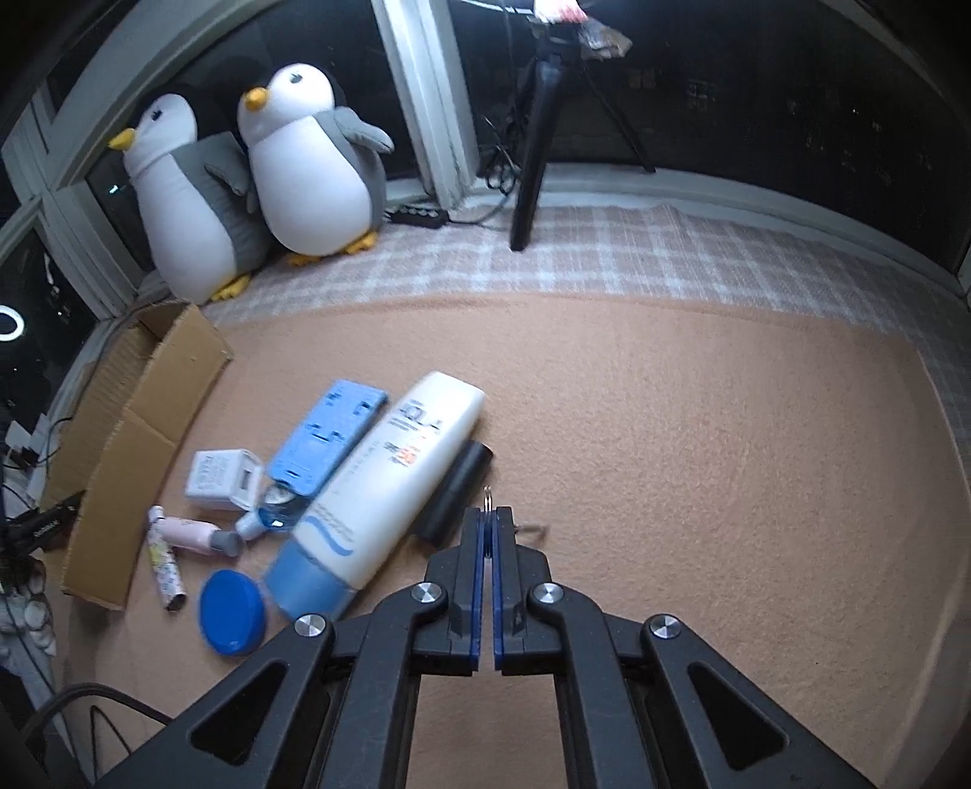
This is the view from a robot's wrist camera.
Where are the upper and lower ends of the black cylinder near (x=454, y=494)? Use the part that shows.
(x=484, y=444) and (x=424, y=544)

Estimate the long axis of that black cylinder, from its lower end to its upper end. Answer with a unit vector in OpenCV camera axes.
x=0.48, y=-0.75, z=0.45

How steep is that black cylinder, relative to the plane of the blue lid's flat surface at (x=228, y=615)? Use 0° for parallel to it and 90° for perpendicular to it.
2°

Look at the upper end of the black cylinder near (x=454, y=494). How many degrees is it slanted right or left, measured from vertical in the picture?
right by 31°

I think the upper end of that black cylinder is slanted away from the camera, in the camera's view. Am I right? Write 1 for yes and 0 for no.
1

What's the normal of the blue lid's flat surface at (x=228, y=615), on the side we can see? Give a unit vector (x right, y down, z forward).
x=-0.16, y=-0.55, z=-0.82

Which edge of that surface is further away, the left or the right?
left

